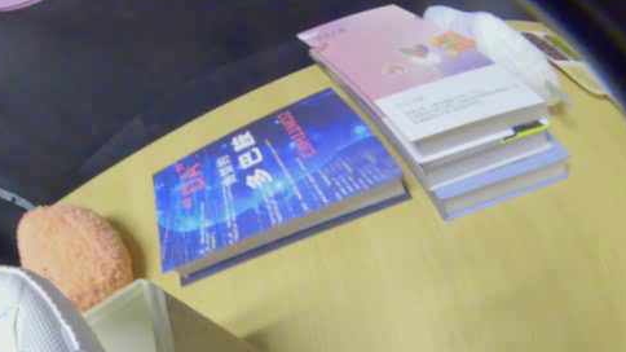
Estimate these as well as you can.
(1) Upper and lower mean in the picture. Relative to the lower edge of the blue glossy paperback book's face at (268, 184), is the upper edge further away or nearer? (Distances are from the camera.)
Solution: further away
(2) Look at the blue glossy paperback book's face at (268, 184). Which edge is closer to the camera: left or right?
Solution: right
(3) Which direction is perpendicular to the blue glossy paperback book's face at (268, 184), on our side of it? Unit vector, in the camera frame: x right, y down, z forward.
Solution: (-0.37, -0.61, -0.70)
